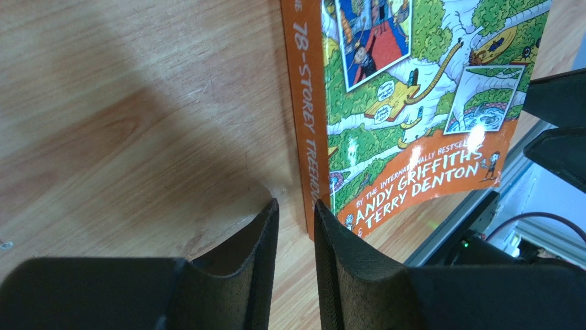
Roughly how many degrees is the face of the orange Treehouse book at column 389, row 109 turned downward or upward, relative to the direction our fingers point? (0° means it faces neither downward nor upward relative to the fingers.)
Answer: 18 degrees up.
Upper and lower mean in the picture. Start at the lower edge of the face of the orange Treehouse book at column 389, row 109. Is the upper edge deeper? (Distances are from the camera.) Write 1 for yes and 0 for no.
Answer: 0
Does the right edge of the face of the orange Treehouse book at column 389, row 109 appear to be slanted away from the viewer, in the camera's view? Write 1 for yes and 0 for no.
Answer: 1
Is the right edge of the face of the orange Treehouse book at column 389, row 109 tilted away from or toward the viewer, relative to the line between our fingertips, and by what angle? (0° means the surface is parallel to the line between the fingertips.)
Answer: 31 degrees away.
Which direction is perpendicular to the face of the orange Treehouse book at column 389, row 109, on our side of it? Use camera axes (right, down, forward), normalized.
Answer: x=0.51, y=0.46, z=-0.73
